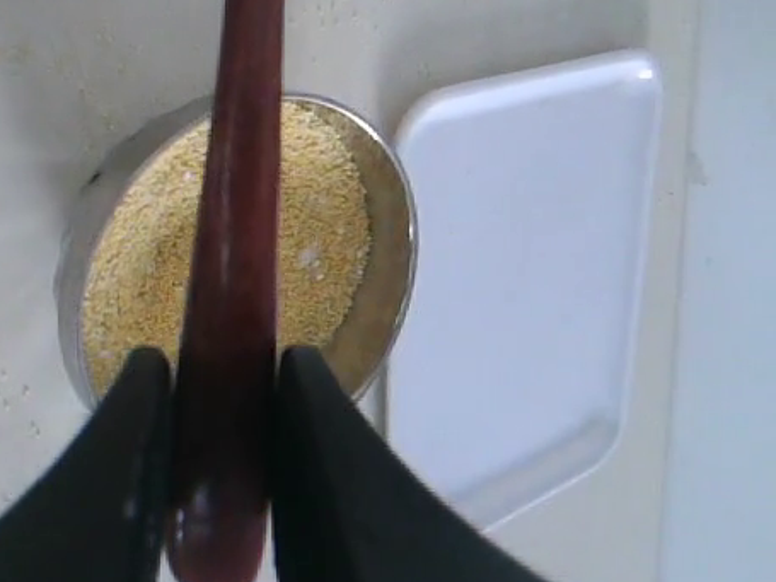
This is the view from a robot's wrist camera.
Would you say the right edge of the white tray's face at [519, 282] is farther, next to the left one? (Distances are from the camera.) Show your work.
Normal (right, down, forward): x=0.66, y=0.32, z=-0.68
Result: yes
